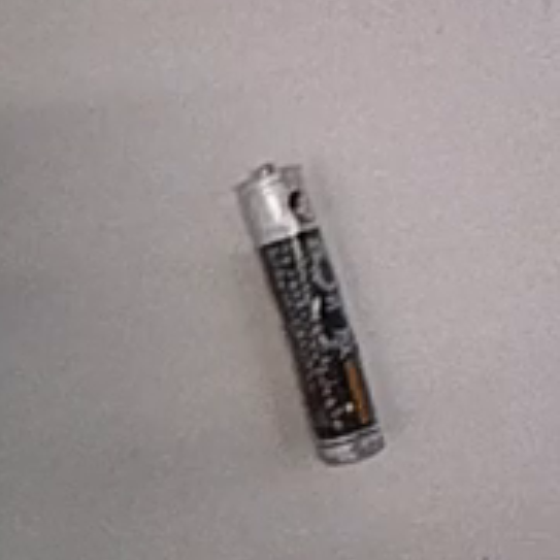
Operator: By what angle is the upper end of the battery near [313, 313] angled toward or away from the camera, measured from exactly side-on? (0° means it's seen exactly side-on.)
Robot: toward the camera by 2 degrees
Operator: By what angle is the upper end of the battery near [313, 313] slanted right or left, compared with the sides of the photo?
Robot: left by 17 degrees
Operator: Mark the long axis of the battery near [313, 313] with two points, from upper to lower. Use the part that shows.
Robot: [264, 165] and [353, 463]
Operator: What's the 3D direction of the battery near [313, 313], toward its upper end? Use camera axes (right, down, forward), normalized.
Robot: x=-0.30, y=-0.95, z=0.00
